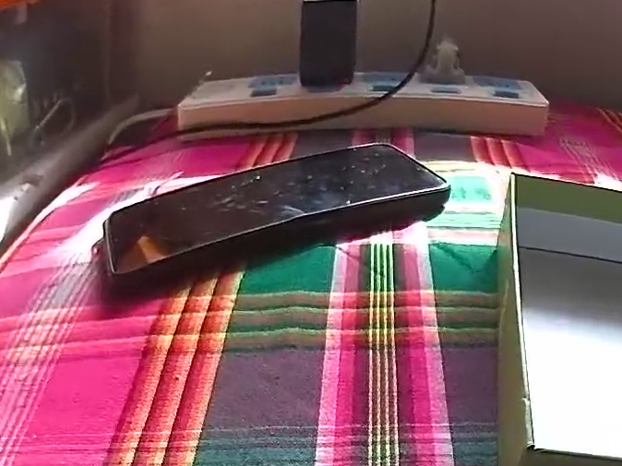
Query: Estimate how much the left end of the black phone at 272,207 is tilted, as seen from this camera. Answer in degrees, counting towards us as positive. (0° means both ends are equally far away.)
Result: 14
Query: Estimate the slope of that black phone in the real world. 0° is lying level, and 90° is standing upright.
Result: 0°
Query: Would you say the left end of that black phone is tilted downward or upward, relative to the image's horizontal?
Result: down
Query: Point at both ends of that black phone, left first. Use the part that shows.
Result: 103,259 and 447,174
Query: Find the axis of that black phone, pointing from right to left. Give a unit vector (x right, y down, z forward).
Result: [-0.94, 0.21, -0.28]
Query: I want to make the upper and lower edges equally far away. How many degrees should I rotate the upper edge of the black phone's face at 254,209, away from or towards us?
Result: turn it 65° towards us
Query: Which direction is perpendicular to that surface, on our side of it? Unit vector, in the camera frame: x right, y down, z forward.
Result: [-0.07, -0.88, -0.47]
